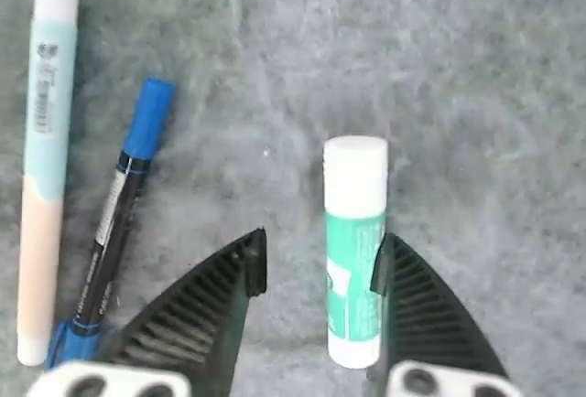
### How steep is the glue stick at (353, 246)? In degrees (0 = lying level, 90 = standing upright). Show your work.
Ends: lower (351, 368); upper (356, 135)
Axis, upper to lower (right, down, forward): x=0.02, y=0.95, z=0.32
Up: x=-0.08, y=0.29, z=-0.95
Result: 2 degrees.

